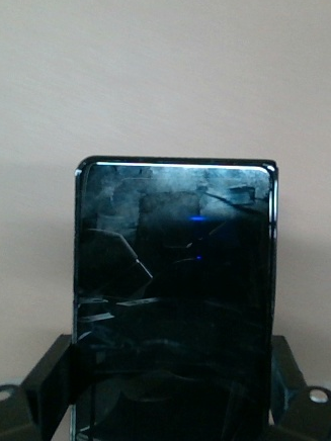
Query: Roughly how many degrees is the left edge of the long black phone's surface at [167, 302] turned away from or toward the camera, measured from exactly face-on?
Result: 5 degrees away from the camera
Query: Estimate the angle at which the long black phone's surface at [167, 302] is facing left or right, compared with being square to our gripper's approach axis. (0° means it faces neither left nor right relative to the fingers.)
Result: 0 degrees
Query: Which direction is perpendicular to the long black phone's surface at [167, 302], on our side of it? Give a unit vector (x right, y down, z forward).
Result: (-0.09, 0.05, -0.99)
